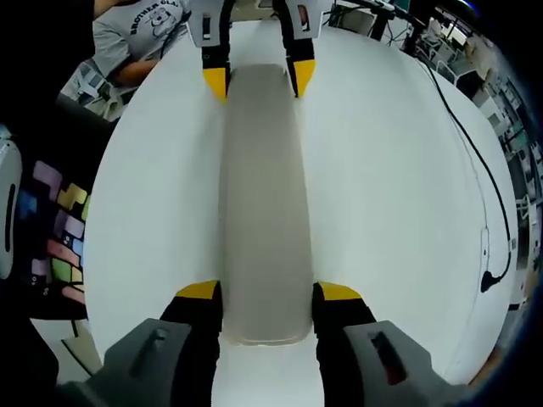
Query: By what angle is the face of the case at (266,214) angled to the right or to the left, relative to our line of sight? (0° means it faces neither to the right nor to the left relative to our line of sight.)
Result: 1° right
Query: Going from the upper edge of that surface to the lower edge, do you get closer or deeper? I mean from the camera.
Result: Closer
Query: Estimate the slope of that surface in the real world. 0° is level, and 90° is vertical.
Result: 3°
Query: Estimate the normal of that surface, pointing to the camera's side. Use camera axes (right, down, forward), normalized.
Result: (0.04, -0.25, -0.97)
